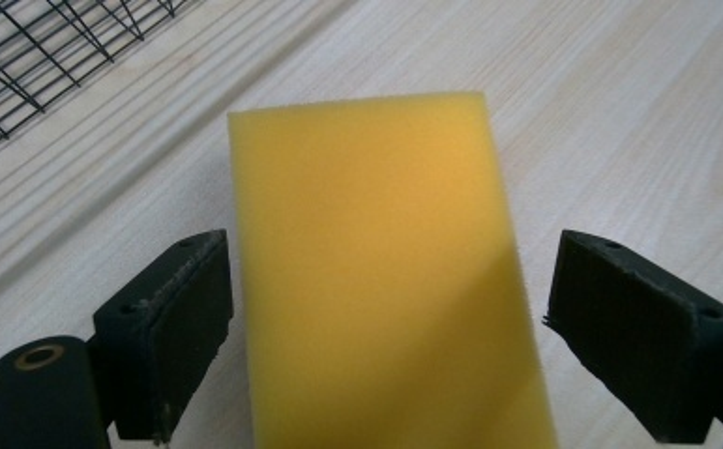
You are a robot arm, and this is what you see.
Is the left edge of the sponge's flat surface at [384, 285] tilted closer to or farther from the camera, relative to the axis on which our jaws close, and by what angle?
closer by 4°

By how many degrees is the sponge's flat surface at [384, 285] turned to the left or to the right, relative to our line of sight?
right by 8°

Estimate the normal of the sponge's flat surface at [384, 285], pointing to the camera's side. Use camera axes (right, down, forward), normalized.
(0.08, -0.20, -0.98)

